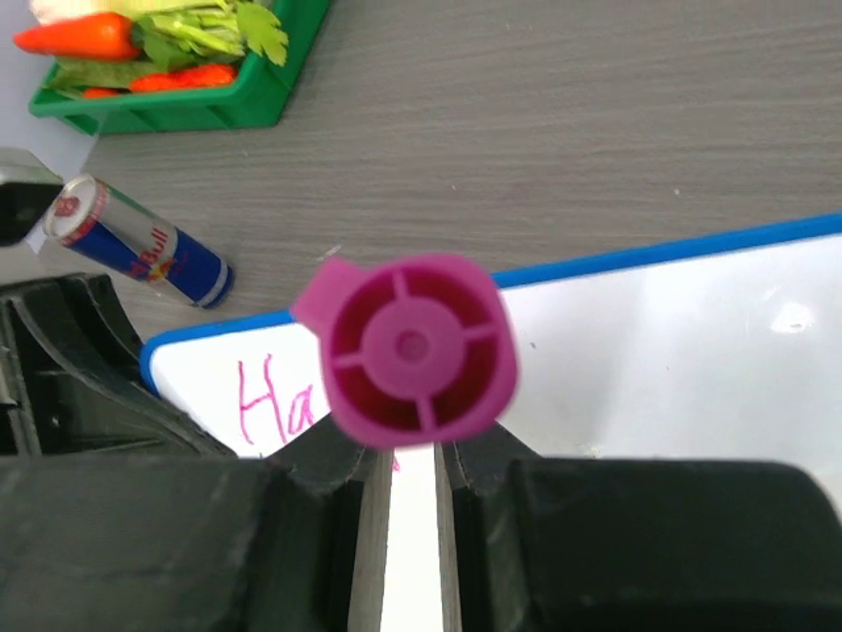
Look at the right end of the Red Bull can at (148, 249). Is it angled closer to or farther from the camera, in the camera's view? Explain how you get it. Ends: right (227, 293); left (57, 198)
Axis, left to right (right, down, forward): (0.44, 0.38, 0.81)
Result: Farther
